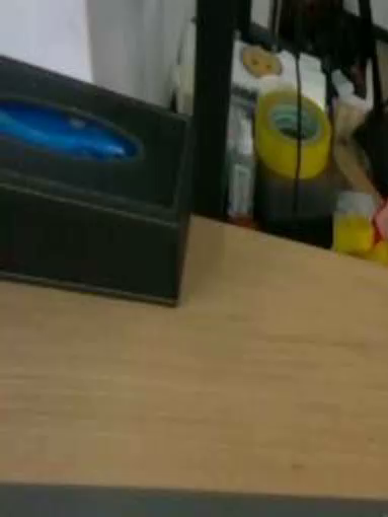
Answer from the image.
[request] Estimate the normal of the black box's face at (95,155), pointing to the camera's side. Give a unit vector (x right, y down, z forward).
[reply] (0.05, -0.70, -0.71)
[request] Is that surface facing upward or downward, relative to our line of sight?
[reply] Up
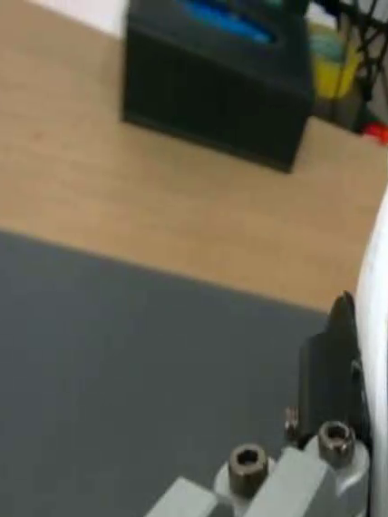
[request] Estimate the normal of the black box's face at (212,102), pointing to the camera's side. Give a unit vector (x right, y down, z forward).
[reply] (-0.09, 0.76, -0.64)
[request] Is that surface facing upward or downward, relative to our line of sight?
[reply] Down
